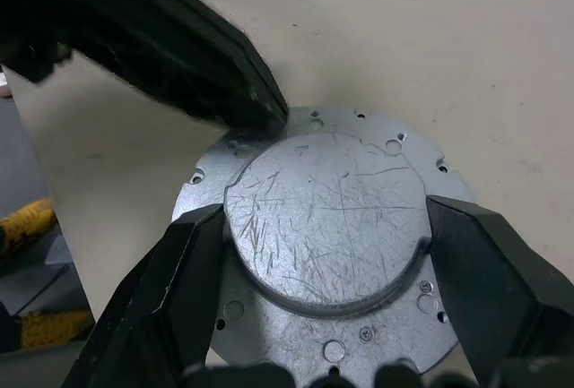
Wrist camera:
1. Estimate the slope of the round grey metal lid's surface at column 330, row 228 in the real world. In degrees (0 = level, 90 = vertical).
2 degrees.
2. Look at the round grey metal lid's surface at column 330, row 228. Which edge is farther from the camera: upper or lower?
Upper.
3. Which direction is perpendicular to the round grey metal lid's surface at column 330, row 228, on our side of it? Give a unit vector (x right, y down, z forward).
[-0.02, -0.45, -0.89]
